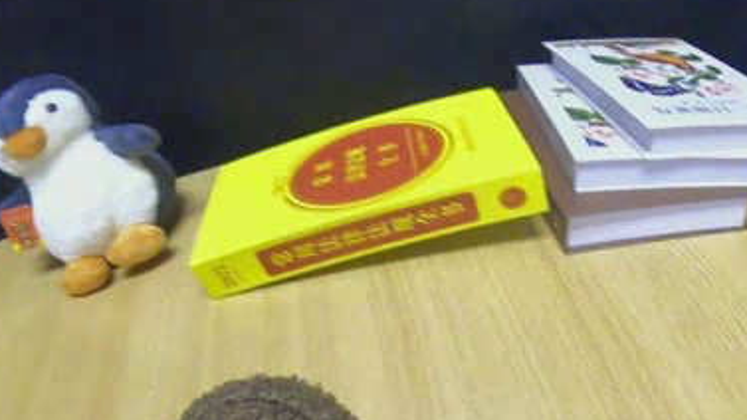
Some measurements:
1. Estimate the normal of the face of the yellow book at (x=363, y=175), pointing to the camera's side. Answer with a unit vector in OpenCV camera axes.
[-0.31, -0.79, -0.53]
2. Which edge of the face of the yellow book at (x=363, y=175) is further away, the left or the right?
The left edge
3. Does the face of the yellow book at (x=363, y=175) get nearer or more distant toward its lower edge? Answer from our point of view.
Nearer
